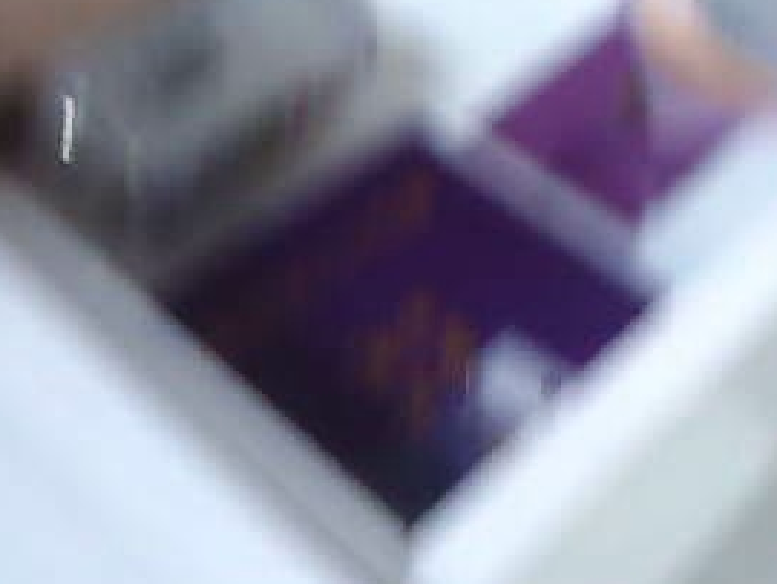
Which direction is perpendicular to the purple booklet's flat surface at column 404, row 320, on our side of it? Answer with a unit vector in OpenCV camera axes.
[0.00, -0.65, -0.76]
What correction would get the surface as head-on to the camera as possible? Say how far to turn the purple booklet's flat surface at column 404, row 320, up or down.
Turn it 40° down.
